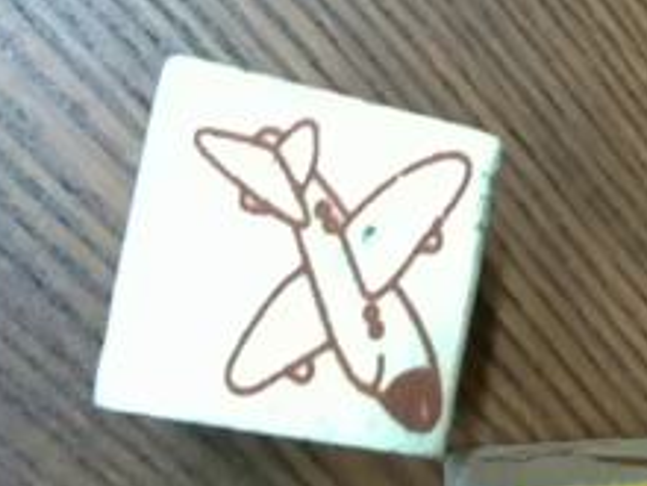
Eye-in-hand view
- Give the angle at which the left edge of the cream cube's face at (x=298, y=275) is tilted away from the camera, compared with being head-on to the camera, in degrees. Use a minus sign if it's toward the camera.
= -1
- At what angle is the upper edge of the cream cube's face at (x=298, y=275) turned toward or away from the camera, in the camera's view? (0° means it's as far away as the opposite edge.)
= 3° away from the camera.
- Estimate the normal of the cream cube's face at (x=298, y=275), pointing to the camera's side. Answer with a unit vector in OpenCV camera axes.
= (0.03, -0.08, -1.00)
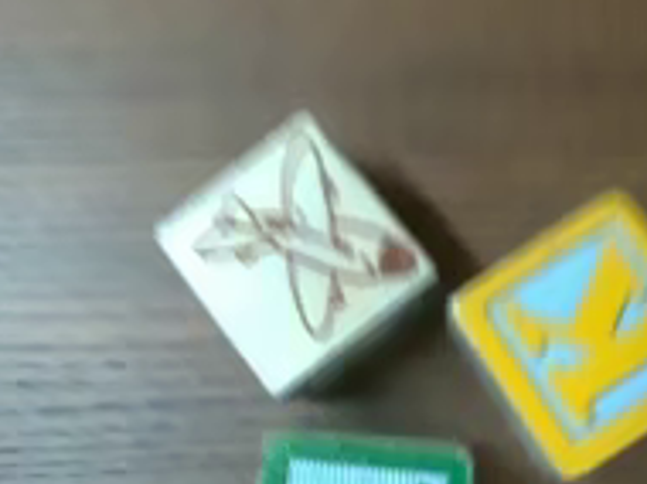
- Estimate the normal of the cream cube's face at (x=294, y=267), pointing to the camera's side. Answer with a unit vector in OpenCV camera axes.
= (-0.11, -0.14, -0.98)
